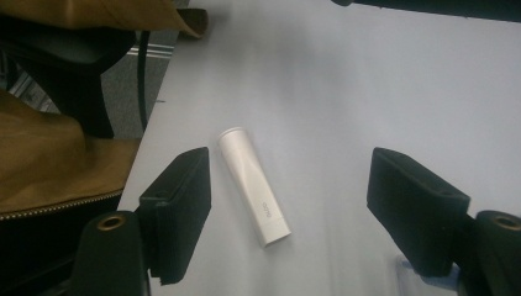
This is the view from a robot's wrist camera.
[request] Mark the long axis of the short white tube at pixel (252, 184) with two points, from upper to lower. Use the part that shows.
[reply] (227, 130) and (279, 239)
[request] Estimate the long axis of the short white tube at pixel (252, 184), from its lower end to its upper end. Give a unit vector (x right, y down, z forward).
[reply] x=-0.42, y=-0.82, z=0.40
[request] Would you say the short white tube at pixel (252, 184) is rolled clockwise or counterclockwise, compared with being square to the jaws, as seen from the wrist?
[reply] counterclockwise
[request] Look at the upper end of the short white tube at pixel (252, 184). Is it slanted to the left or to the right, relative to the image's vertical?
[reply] to the left
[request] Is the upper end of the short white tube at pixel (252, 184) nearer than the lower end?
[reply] no
